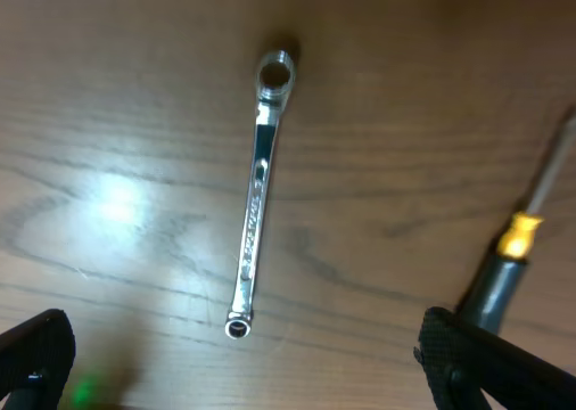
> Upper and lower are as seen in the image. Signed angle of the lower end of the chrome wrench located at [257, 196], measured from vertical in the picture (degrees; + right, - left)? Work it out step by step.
Ends: lower [237, 339]; upper [277, 51]
Result: -8
